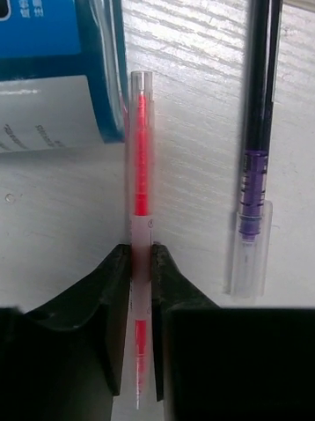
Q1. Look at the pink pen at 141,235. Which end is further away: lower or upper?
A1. The lower end.

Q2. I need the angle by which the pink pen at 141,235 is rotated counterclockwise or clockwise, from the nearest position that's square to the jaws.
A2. Clockwise by 1 deg.

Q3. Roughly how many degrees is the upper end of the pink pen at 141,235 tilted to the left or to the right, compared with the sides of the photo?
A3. 0 deg.

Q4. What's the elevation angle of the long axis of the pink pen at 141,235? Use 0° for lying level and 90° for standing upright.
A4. 1 deg.

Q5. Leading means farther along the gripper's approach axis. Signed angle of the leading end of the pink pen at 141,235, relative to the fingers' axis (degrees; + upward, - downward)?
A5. 56

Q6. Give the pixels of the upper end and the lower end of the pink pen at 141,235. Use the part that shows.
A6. 141,71 and 141,408

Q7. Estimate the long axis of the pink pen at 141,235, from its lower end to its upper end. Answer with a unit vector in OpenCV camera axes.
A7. [0.01, -0.96, -0.28]

